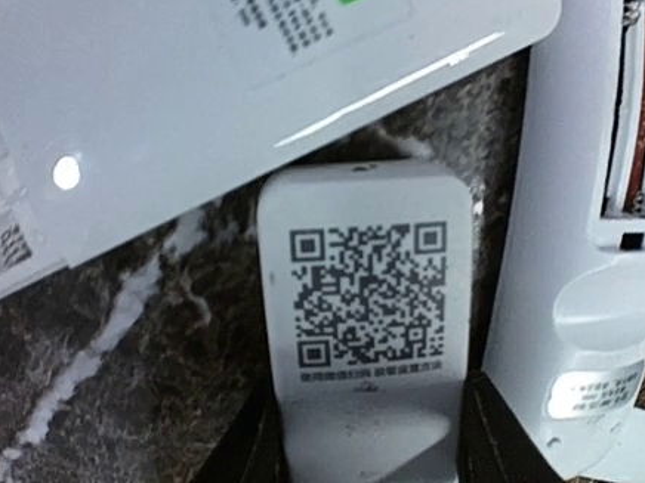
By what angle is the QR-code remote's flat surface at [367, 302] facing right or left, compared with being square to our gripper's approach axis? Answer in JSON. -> {"direction": "right", "degrees": 9}
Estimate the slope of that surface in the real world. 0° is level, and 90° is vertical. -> 4°
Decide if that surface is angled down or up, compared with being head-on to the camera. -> down
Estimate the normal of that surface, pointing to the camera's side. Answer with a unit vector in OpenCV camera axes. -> (0.06, 0.32, -0.95)
